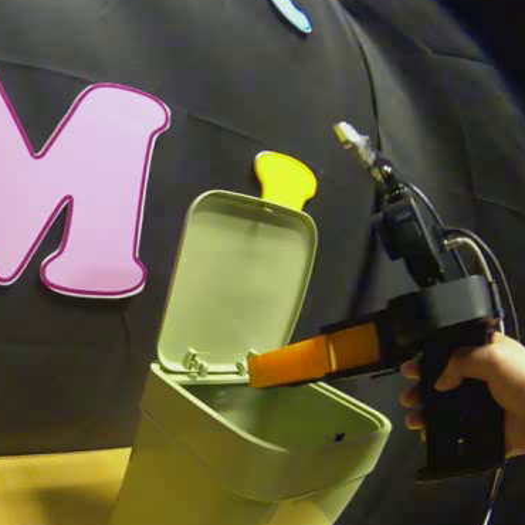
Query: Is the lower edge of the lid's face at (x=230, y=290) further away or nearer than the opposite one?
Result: Further away
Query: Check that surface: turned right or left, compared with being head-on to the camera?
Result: Right
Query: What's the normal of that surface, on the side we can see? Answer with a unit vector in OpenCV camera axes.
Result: x=0.71, y=0.18, z=-0.68
